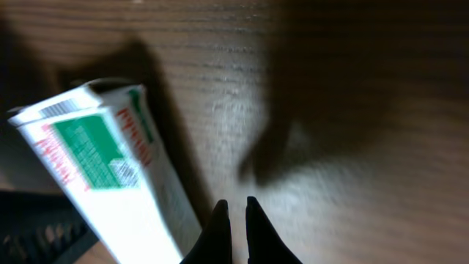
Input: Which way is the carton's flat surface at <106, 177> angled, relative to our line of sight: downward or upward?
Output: downward
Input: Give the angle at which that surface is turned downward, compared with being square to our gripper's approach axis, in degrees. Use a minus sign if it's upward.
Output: 2
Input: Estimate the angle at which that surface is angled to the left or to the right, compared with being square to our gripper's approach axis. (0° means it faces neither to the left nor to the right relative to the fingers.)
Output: 14° to the left
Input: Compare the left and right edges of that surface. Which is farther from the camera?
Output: the left edge
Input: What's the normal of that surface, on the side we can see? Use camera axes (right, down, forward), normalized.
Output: [-0.24, 0.43, -0.87]
